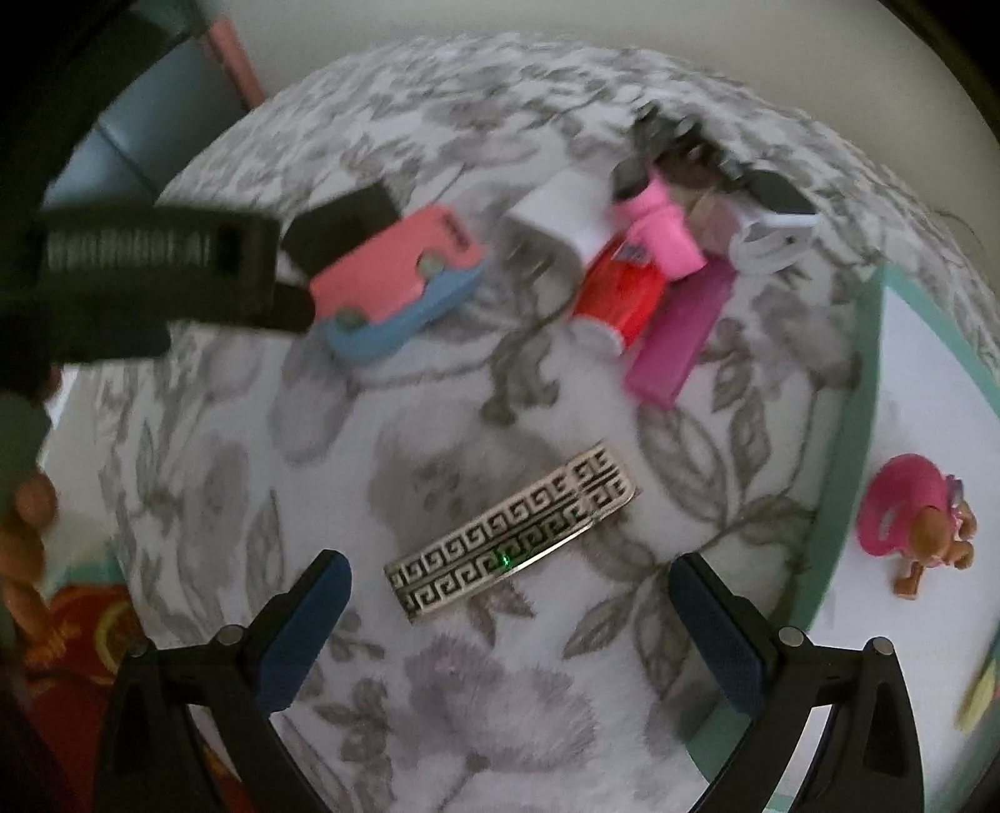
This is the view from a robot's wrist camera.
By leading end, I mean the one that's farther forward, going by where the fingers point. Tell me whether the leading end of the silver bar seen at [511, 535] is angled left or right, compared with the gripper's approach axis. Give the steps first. Ends: right [623, 466]; left [397, 598]
Axis, left to right (right, down, forward): (0.86, -0.46, 0.22)
Fingers: (0.01, -0.17, 0.99)
Result: Right
